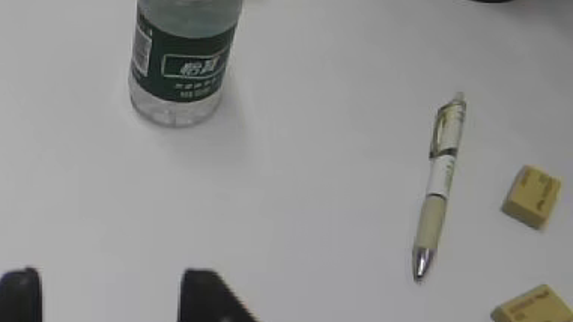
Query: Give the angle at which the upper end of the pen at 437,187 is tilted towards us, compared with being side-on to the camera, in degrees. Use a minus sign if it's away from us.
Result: -43
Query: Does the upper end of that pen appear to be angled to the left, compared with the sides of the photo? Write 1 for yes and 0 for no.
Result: 0
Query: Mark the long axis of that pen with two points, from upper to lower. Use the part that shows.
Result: 455,93 and 419,281
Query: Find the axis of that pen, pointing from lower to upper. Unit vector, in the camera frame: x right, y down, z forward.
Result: x=0.26, y=-0.71, z=0.66
